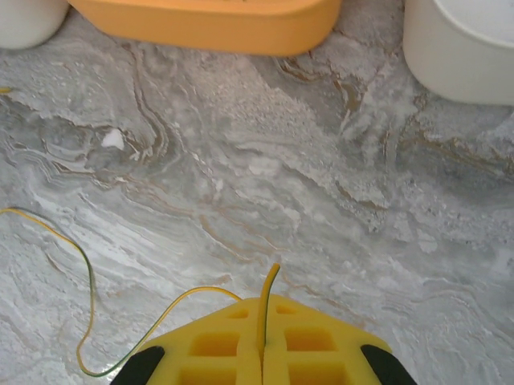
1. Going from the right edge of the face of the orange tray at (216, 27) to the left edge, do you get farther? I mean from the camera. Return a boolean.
true
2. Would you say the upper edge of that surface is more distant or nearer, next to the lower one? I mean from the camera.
nearer
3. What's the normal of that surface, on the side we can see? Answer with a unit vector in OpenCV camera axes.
[-0.19, 0.98, 0.05]
